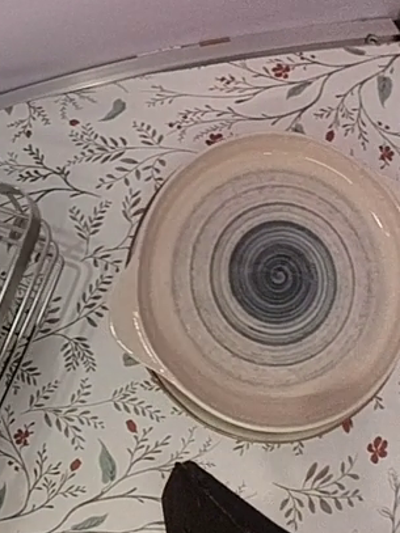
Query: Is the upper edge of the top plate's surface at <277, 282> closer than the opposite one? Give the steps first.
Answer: Normal (right, down, forward): x=-0.03, y=-0.24, z=-0.97
Result: no
